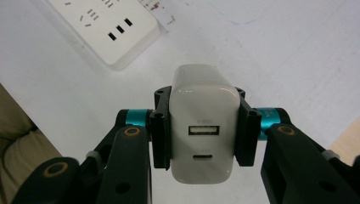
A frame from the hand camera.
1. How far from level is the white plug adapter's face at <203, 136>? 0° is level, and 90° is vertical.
24 deg
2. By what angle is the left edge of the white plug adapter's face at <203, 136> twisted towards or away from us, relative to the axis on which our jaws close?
2 deg towards
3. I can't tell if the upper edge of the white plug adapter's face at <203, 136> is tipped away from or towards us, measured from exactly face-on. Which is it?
towards
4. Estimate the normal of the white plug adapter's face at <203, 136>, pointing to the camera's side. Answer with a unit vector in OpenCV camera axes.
[0.04, 0.30, -0.95]
